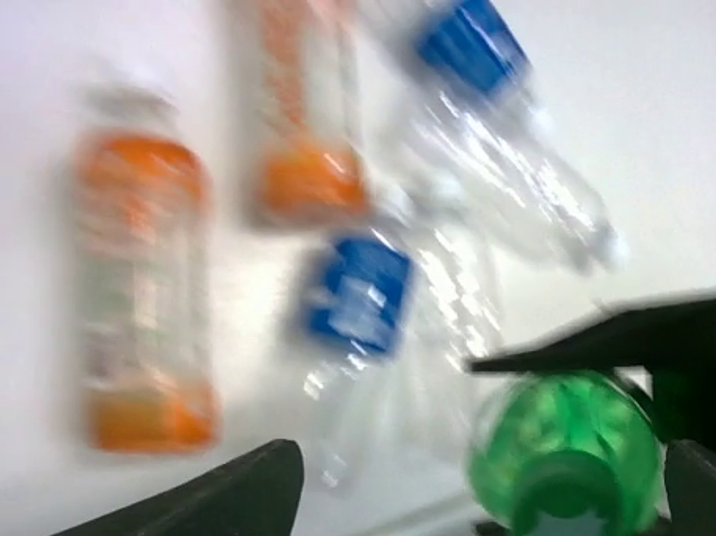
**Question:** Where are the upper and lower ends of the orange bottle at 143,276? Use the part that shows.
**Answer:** 127,81 and 157,454

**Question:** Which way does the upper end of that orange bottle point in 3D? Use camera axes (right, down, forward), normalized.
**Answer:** (-0.06, -0.98, 0.21)

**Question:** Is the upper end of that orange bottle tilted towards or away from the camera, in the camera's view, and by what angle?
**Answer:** Away by 12 deg

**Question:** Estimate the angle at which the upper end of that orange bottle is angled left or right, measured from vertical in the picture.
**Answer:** Left by 5 deg

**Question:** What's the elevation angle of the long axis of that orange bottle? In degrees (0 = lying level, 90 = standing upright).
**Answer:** 3 deg

